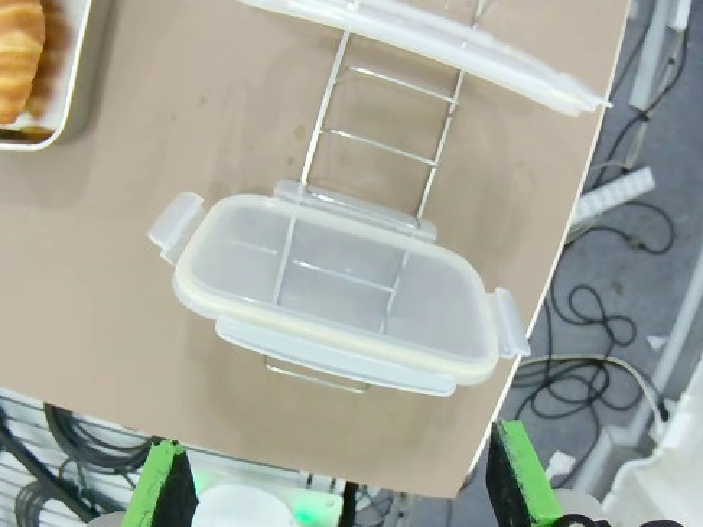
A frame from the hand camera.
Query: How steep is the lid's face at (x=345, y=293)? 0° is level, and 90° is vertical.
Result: 75°
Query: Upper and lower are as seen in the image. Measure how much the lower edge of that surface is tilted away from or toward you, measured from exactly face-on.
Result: 59° toward
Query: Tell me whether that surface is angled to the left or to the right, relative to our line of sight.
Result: right
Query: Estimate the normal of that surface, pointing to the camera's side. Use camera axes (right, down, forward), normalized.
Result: [0.28, -0.85, -0.45]
